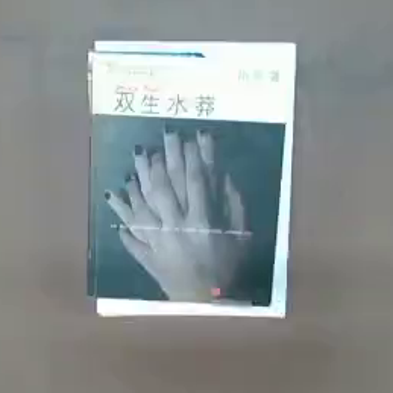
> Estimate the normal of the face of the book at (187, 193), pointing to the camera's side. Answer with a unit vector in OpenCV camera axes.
[-0.03, 0.09, -0.99]
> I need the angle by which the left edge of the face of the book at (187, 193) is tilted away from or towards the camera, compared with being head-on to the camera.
away from the camera by 3°
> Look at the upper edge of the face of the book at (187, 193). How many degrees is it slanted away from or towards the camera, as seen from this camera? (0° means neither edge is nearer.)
towards the camera by 5°
